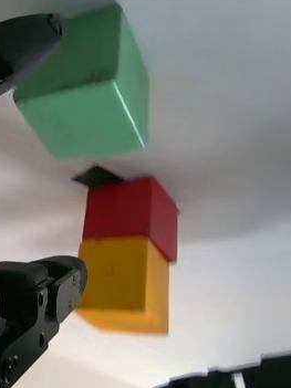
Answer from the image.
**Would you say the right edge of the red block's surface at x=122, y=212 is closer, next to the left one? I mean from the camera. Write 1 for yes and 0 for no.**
1

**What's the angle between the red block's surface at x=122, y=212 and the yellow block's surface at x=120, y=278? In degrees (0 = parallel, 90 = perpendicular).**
6 degrees

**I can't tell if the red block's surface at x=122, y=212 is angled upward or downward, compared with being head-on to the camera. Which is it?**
up

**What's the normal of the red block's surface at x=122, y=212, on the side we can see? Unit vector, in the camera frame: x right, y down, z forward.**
x=-0.40, y=-0.55, z=-0.73

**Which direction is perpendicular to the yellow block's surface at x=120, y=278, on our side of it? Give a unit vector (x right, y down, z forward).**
x=-0.36, y=-0.48, z=-0.80

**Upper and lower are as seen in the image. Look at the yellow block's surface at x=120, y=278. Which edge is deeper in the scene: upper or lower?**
upper

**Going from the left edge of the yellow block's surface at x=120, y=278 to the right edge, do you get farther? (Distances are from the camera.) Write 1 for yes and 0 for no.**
0

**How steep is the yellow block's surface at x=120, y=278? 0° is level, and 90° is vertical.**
90 degrees

